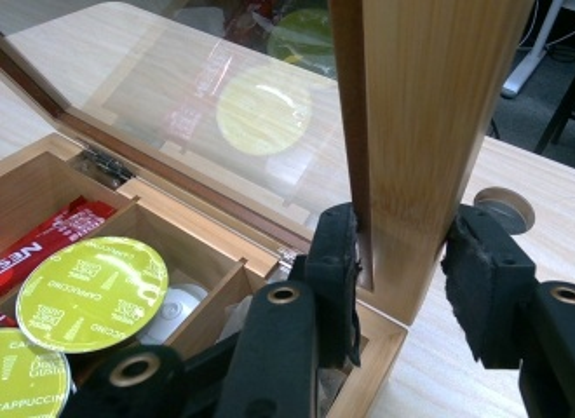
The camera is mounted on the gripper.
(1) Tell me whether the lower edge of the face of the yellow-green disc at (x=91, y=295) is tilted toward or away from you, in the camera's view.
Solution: Toward me
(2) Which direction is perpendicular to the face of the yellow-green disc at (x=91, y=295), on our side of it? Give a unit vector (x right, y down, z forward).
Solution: x=0.09, y=-0.60, z=-0.79
